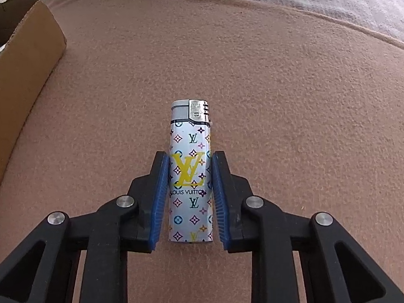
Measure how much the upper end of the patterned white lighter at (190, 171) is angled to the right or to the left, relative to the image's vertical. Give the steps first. Ends: upper (187, 99); lower (192, 242)
Result: 2° to the left
